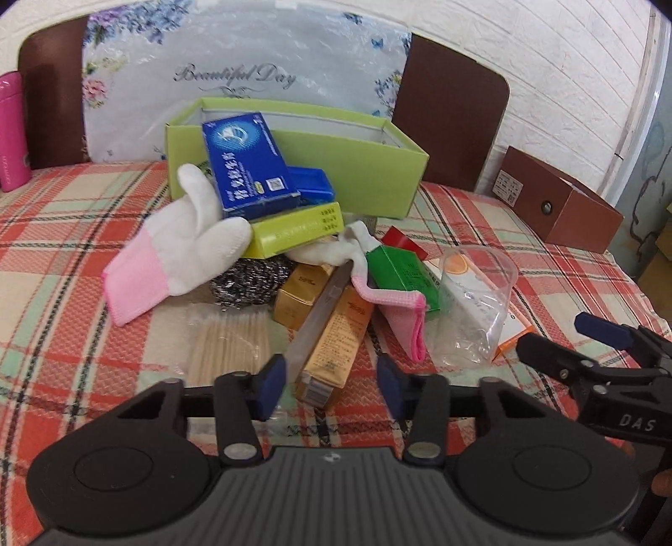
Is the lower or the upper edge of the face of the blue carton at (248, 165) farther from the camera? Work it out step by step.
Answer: Normal (right, down, forward): (0.21, -0.44, -0.87)
Result: upper
